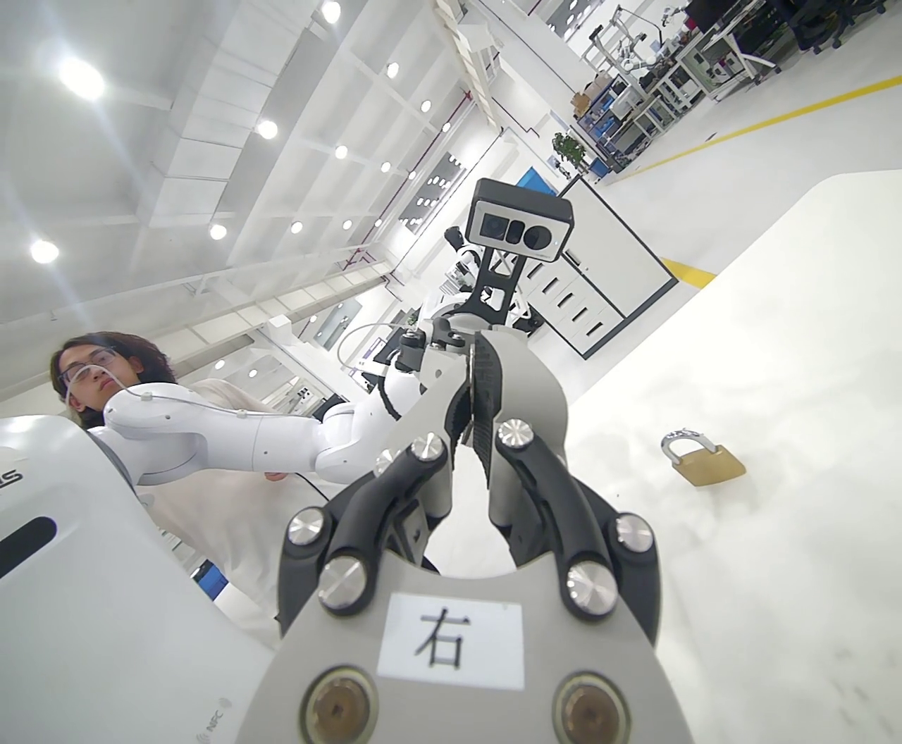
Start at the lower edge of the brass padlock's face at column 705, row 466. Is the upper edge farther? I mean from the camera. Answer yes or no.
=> No.
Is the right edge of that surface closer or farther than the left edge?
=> Closer.
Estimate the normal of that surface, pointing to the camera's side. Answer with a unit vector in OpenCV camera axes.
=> x=-0.66, y=0.35, z=-0.66
